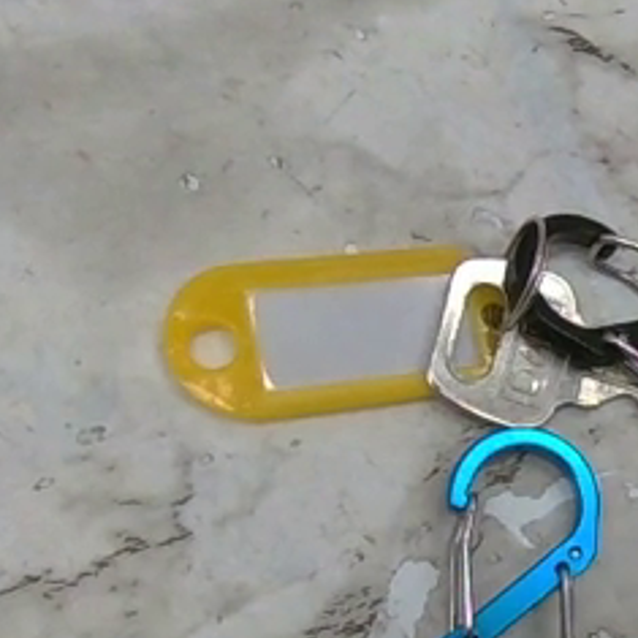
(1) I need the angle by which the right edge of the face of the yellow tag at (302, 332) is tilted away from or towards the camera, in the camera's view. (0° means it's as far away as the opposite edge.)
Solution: 3° towards
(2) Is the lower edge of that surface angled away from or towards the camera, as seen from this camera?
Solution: towards
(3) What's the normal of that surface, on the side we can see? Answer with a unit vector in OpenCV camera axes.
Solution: x=-0.04, y=-0.28, z=-0.96
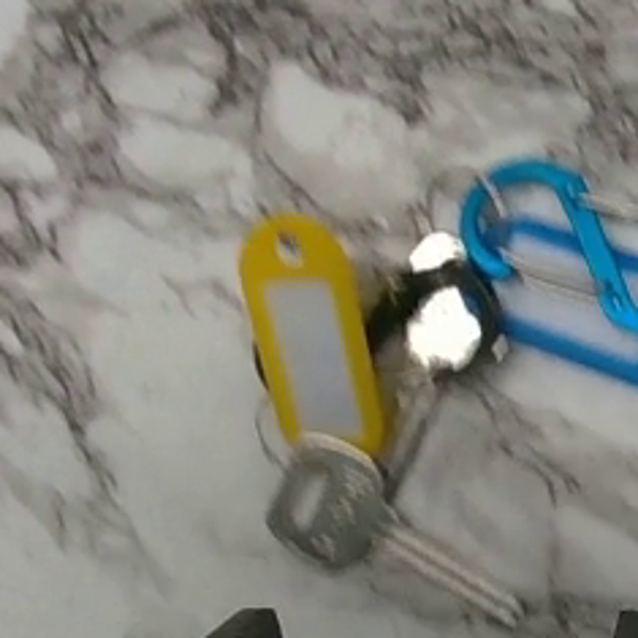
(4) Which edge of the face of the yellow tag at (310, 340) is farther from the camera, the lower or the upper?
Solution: lower
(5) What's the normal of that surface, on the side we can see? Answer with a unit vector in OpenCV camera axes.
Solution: x=-0.46, y=0.32, z=-0.83
